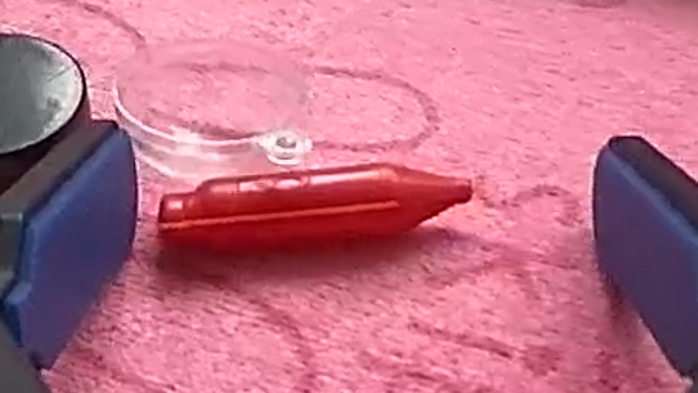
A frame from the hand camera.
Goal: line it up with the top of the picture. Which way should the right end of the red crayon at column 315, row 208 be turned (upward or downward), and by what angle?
Turn it 5 deg down
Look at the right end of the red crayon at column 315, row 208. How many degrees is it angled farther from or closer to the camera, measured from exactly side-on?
3 deg farther
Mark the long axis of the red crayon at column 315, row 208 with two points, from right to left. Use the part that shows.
column 472, row 191 and column 159, row 221
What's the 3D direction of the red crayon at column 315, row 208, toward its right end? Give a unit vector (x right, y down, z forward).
[0.99, -0.10, 0.09]
